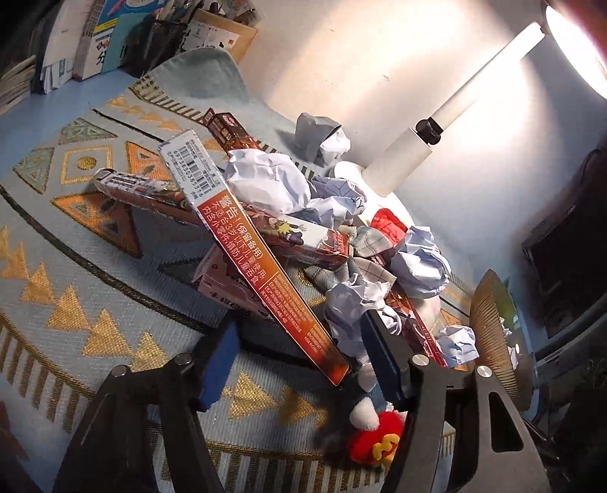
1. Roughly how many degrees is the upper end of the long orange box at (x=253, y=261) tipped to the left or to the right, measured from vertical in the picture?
36 degrees left
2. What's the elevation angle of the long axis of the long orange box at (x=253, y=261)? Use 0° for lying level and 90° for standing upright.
18 degrees
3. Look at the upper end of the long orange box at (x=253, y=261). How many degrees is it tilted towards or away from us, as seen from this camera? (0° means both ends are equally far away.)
15 degrees towards
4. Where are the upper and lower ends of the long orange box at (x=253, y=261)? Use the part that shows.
(x=172, y=137) and (x=345, y=379)
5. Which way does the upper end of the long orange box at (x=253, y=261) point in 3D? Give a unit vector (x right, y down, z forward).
[-0.53, -0.81, -0.23]
